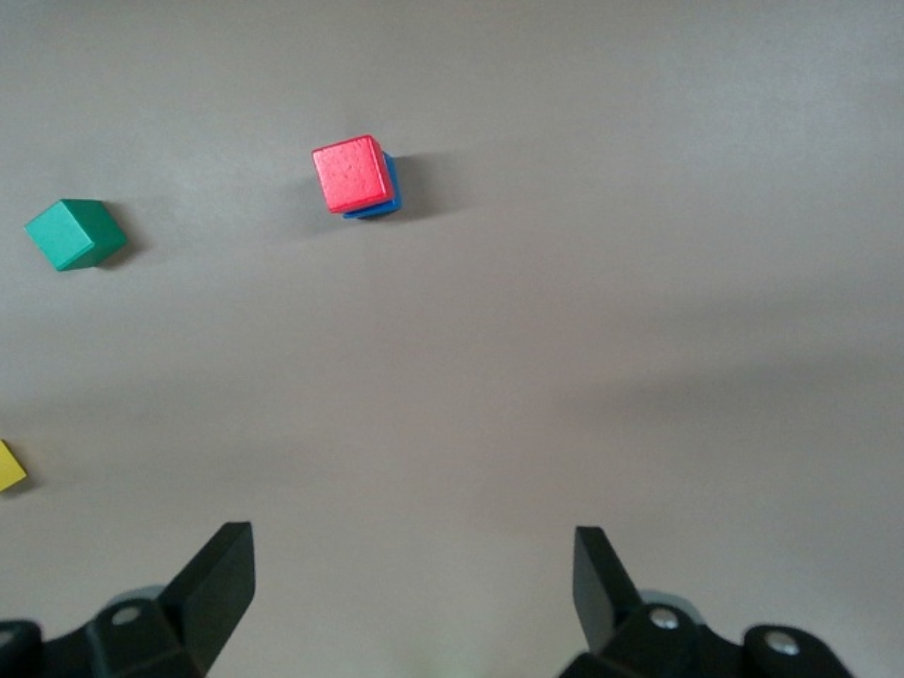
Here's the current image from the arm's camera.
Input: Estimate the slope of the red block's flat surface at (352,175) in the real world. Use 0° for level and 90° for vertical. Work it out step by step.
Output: Normal (right, down, forward): (-0.04, 0.25, -0.97)
Up: (-0.05, 0.22, -0.97)
Result: 2 degrees.
